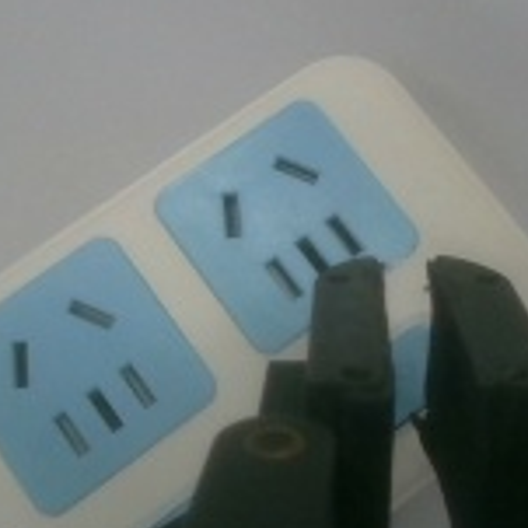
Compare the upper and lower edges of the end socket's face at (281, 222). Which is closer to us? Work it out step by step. Normal (right, down, forward): (-0.04, -0.23, -0.97)
Result: The lower edge.
